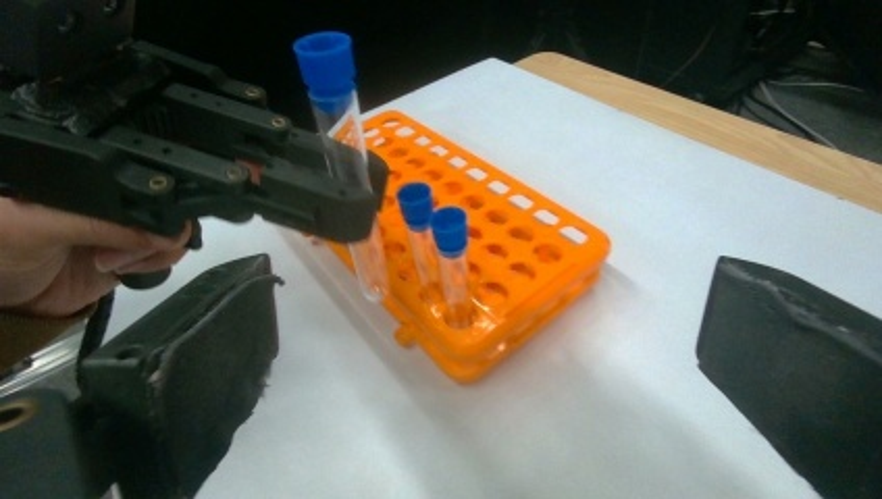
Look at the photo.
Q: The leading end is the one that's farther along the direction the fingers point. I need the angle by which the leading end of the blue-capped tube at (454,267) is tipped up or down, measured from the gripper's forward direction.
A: down by 59°
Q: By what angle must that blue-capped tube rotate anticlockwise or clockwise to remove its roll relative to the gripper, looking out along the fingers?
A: turn it clockwise by 7°
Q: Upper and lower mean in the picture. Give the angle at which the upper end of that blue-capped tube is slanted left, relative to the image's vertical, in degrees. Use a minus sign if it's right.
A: 6
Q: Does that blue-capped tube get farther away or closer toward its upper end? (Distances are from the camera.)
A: closer
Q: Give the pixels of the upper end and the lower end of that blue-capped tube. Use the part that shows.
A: (447,206) and (460,328)
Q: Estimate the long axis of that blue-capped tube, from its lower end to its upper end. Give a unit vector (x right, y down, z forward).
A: x=-0.09, y=-0.66, z=-0.75
